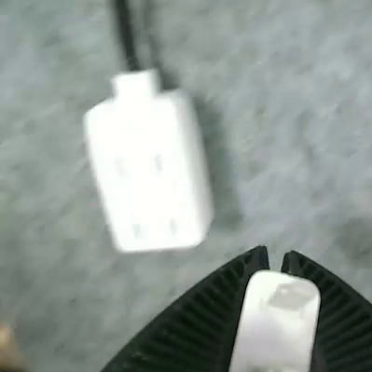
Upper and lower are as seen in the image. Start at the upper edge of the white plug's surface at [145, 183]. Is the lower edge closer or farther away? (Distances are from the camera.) Farther away.
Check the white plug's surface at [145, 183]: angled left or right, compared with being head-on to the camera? Left.
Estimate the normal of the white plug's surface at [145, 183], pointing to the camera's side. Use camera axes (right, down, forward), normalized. [-0.22, 0.40, -0.89]
